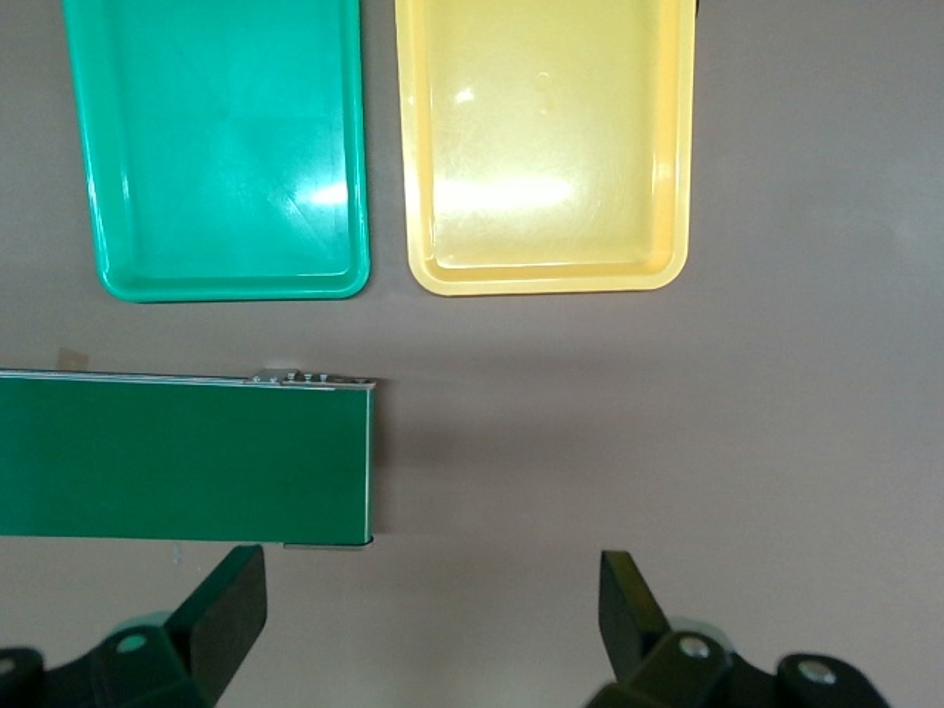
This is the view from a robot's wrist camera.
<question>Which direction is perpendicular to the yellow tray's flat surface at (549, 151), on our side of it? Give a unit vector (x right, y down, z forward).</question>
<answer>(0.03, 0.18, -0.98)</answer>
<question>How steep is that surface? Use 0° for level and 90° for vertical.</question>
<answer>1°</answer>
